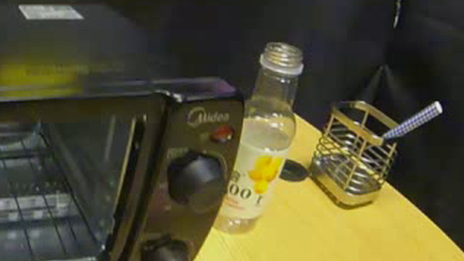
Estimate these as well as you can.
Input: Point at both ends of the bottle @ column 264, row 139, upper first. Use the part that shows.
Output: column 282, row 42 and column 233, row 234
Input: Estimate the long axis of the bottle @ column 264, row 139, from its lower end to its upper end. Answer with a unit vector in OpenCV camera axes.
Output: x=0.20, y=-0.95, z=-0.24
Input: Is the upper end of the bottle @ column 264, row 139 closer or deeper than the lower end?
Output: closer
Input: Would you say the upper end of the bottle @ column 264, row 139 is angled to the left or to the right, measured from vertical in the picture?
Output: right
